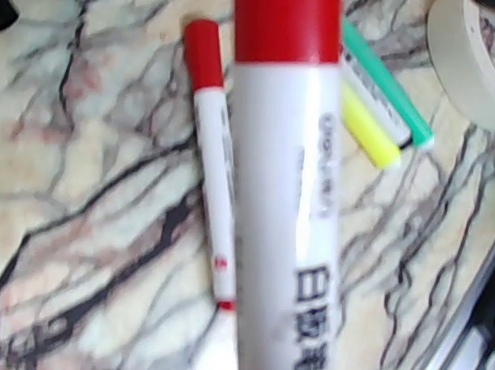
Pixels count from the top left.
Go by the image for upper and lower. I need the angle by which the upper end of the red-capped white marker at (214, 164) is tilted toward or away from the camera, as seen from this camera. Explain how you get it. Ends: upper (205, 17); lower (227, 310)
Axis, lower to upper (right, down, forward): x=-0.08, y=-0.99, z=0.07
Result: 7 deg away
